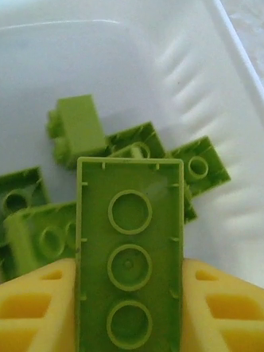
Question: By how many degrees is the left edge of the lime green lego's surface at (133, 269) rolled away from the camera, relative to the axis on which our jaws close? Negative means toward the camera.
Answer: -3

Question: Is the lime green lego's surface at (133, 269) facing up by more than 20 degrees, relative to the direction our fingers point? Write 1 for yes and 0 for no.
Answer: 1

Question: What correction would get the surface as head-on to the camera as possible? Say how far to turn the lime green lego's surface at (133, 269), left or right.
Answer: turn it 5 degrees left

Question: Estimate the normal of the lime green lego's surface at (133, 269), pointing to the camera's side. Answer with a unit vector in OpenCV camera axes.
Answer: (0.07, -0.16, -0.98)

